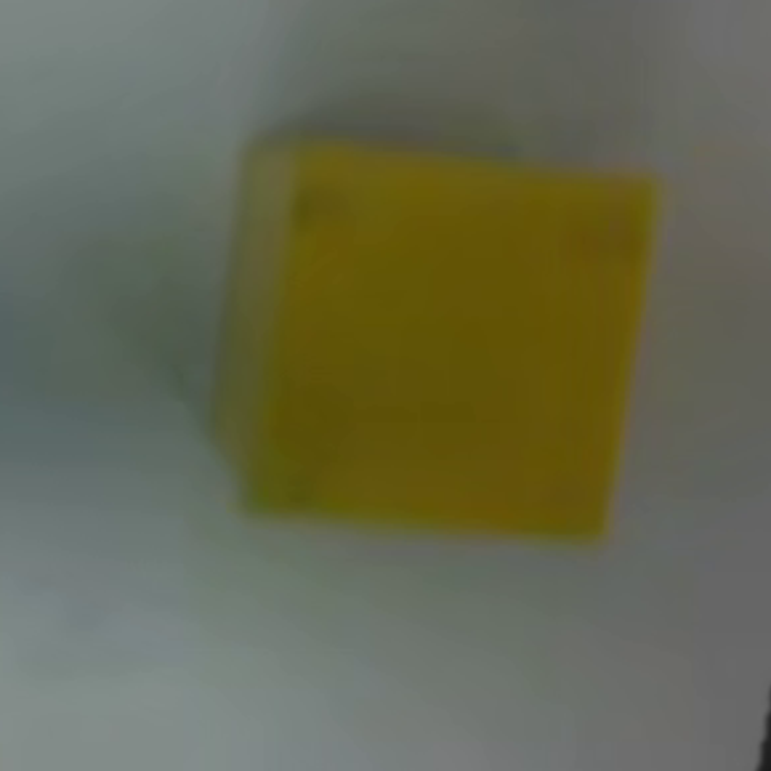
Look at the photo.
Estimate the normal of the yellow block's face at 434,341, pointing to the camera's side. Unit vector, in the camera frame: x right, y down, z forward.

[0.20, 0.12, -0.97]

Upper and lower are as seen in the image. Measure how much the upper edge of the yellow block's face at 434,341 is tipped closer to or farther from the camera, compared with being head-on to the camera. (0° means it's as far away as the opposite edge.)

5 deg closer to the camera

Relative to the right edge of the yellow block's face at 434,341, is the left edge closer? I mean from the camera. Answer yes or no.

Yes

